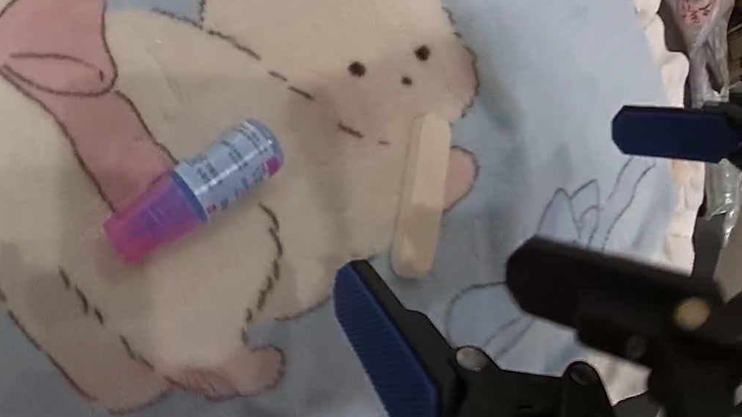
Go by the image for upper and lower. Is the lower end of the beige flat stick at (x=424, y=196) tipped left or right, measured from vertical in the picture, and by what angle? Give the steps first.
Ends: lower (x=406, y=278); upper (x=436, y=113)
Result: 10° left.

